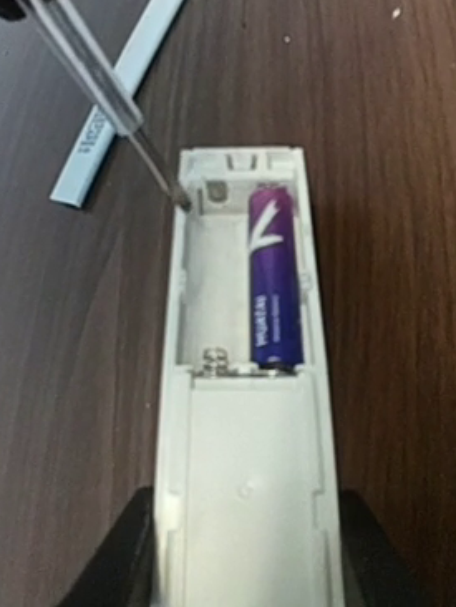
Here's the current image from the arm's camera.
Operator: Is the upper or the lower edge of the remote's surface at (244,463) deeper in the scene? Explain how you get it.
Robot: Normal (right, down, forward): (-0.07, -0.56, -0.83)
Result: The upper edge
